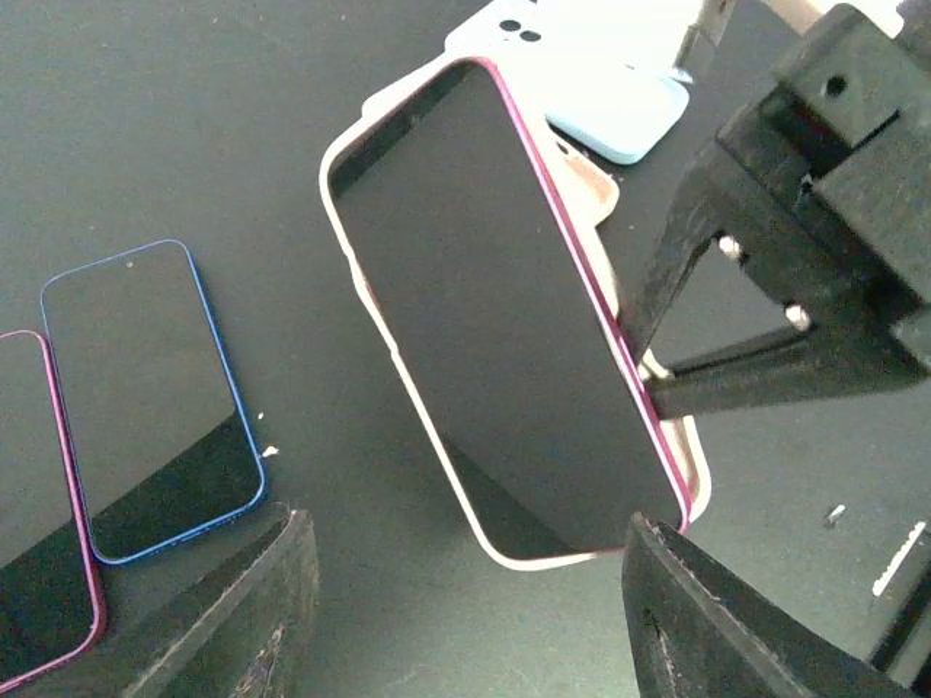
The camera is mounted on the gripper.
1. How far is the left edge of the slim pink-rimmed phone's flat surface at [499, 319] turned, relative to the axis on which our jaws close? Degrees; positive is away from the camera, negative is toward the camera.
28
